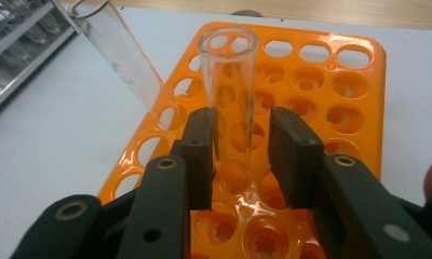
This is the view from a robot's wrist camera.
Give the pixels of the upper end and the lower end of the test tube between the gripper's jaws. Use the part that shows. (228, 26) and (234, 192)
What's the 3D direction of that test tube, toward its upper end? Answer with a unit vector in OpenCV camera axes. [-0.08, -0.64, -0.77]
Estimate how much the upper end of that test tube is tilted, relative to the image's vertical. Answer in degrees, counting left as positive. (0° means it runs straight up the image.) 2
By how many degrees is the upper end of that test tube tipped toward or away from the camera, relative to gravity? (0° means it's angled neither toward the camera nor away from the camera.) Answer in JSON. {"direction": "away", "degrees": 8}
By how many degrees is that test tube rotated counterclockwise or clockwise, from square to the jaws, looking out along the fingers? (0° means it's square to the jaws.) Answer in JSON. {"direction": "counterclockwise", "degrees": 4}
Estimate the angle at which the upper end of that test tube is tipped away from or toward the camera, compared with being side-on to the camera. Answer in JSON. {"direction": "toward", "degrees": 53}
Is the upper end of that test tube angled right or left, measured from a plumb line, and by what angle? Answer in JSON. {"direction": "right", "degrees": 6}
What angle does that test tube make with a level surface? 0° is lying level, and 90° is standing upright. 80 degrees.
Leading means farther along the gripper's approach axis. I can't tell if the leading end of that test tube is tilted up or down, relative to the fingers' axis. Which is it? Down.
